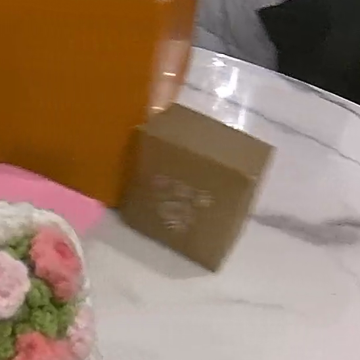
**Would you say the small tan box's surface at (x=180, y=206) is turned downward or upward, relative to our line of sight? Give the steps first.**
Normal (right, down, forward): [-0.36, 0.38, -0.85]
Result: Down.

